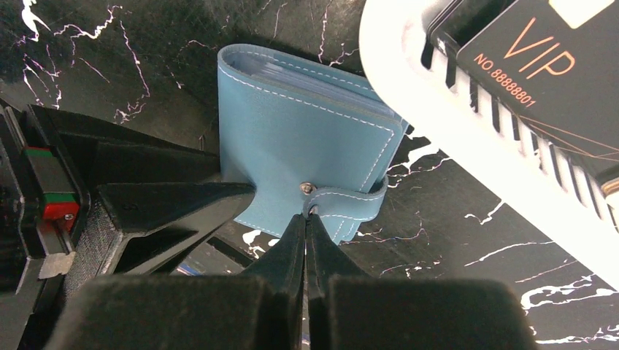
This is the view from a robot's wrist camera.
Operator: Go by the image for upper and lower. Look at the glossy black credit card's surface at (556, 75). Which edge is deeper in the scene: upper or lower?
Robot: Lower
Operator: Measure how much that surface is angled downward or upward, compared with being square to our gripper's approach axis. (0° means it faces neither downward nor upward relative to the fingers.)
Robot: 1° down
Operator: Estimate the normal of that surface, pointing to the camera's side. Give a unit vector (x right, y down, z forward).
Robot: [-0.17, 0.76, -0.63]
